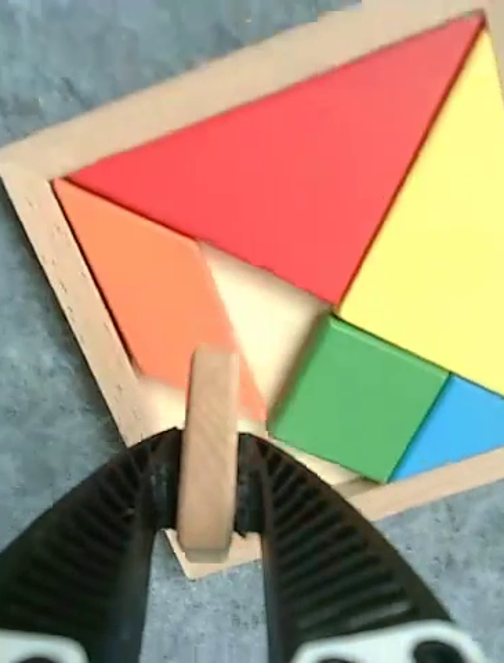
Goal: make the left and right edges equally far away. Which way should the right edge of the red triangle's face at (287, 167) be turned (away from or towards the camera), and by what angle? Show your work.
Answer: Normal (right, down, forward): [0.04, 0.31, -0.95]
Result: turn it 6 degrees towards the camera
